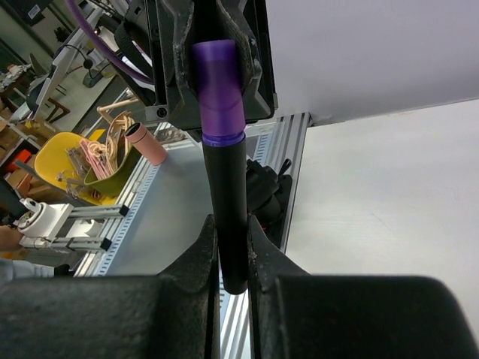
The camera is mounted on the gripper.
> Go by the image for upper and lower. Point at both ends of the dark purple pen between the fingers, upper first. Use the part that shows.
(217,40) and (236,294)
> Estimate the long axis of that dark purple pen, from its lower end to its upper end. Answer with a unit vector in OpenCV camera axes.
[-0.05, -0.88, -0.46]
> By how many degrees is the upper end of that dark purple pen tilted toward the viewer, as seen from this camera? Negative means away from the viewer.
31
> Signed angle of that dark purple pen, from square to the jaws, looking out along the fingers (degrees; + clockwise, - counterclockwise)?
-3
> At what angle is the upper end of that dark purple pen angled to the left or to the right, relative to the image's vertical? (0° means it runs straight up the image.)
4 degrees left
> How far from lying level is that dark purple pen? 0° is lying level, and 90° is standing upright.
59 degrees
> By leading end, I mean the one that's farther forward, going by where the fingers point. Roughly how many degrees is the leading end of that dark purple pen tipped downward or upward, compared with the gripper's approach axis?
68 degrees up
